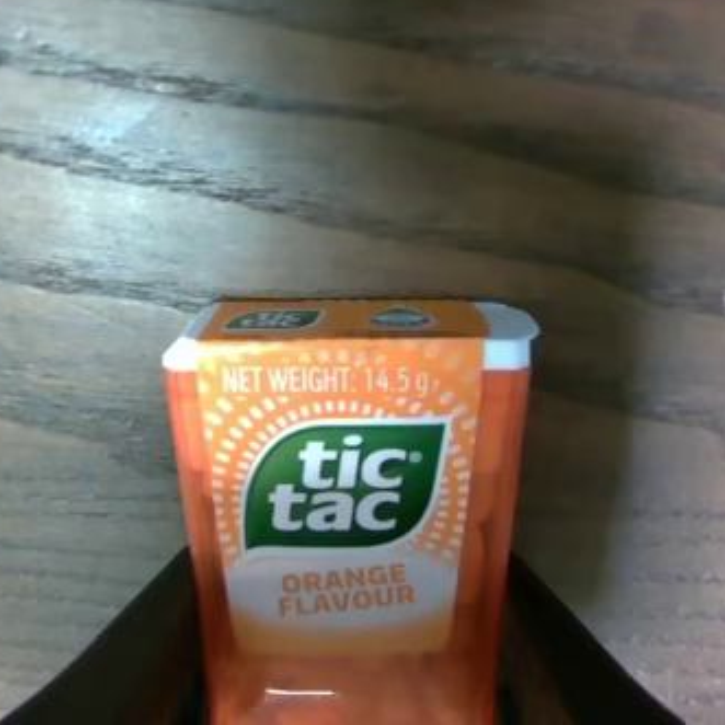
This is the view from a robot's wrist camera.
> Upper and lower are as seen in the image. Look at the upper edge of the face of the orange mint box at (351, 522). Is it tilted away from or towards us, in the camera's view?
towards
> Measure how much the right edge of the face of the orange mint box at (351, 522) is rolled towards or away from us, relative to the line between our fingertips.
4° away
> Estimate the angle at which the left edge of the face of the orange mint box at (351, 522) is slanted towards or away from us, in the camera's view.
1° towards
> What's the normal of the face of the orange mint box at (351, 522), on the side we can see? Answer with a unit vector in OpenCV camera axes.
x=0.03, y=0.27, z=-0.96
